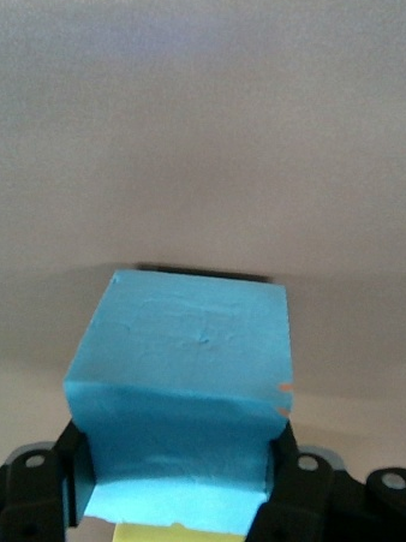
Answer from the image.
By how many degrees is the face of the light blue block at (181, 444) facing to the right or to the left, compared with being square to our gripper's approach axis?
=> left by 3°
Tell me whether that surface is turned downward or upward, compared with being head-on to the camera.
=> down
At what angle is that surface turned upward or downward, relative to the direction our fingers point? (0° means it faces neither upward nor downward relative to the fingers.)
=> down by 21°
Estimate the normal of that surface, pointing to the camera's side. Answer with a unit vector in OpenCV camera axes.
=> [-0.06, 0.47, -0.88]
